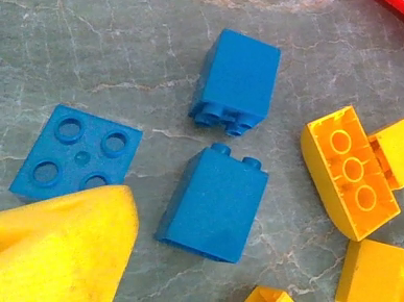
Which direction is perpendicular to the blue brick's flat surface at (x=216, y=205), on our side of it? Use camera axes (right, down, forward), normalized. [0.22, -0.17, -0.96]
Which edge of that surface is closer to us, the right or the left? The left edge
